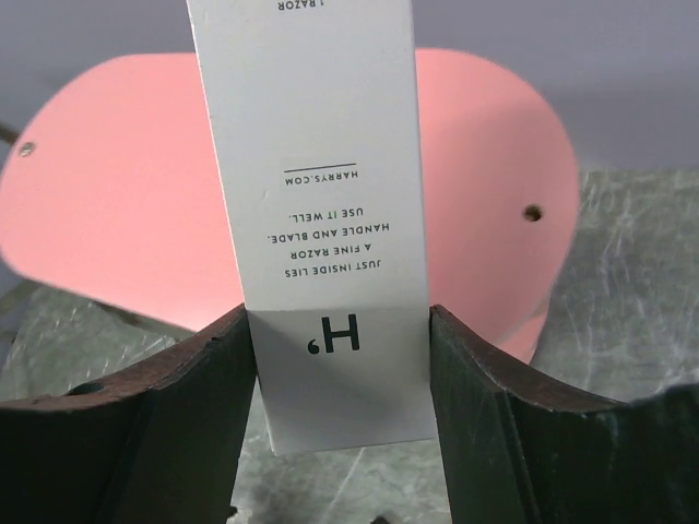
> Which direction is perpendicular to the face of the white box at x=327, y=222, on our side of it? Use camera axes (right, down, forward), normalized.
[0.01, 0.27, -0.96]
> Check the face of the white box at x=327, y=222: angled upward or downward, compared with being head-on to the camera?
down
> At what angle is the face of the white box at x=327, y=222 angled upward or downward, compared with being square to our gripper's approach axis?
up by 35°
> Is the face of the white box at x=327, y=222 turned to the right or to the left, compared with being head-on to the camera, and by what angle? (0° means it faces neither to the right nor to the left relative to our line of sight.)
left by 3°
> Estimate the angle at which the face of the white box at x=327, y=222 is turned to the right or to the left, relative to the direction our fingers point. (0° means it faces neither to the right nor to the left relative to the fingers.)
right by 3°
